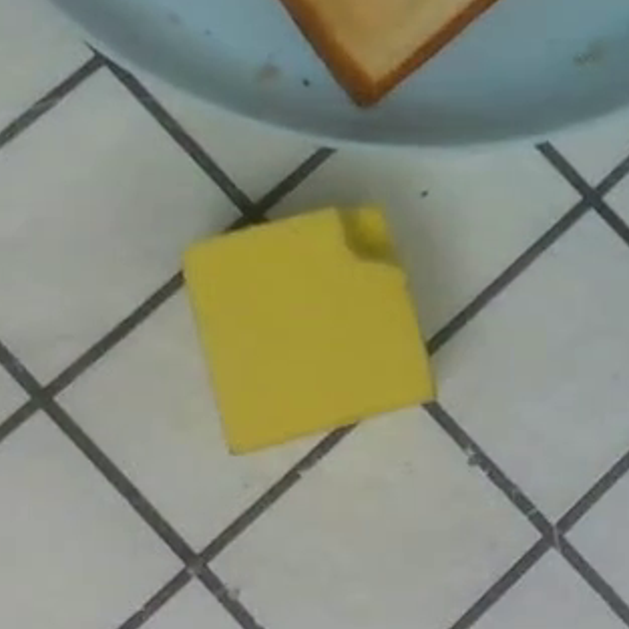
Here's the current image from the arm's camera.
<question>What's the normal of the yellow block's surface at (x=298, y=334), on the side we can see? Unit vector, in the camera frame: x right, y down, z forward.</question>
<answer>(0.00, -0.10, -0.99)</answer>
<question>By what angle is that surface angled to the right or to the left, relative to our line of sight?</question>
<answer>0°</answer>
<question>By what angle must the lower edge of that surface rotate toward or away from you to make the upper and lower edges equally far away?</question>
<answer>turn it away from me by 5°</answer>
